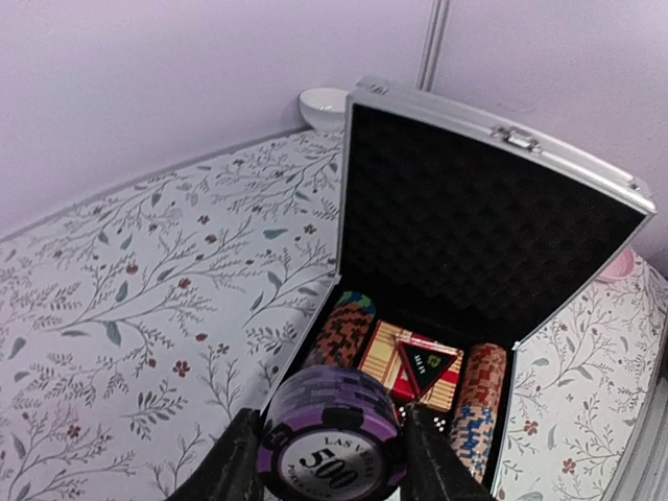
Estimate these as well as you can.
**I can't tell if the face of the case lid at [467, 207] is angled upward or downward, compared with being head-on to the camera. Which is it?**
down

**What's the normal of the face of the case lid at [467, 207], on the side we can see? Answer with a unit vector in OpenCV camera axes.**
x=-0.40, y=0.77, z=-0.50

